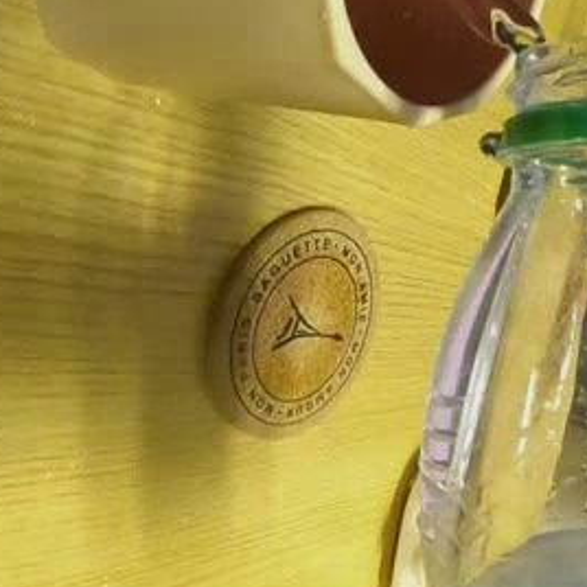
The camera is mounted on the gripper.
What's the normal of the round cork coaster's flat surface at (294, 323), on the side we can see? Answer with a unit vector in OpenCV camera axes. x=0.74, y=0.17, z=-0.65
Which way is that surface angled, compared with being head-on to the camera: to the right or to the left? right
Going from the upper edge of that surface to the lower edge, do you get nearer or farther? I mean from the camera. farther
